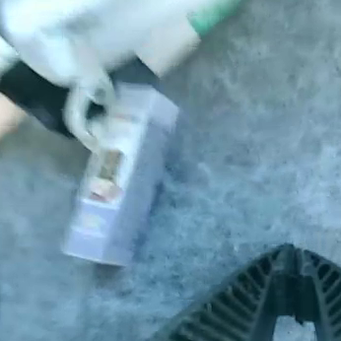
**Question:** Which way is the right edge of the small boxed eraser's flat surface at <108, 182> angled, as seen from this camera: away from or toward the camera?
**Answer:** toward

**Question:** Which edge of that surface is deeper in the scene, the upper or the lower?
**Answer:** upper

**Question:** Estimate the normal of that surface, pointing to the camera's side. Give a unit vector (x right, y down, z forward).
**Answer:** (-0.52, -0.27, -0.81)

